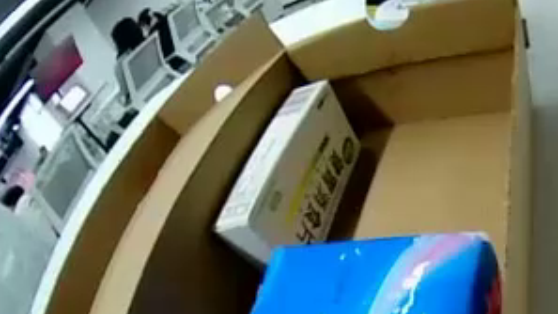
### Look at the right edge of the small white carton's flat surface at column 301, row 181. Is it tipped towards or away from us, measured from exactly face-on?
Away

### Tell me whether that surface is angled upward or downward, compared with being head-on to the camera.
Up

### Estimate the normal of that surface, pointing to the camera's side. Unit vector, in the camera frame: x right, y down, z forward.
x=0.74, y=-0.20, z=-0.65

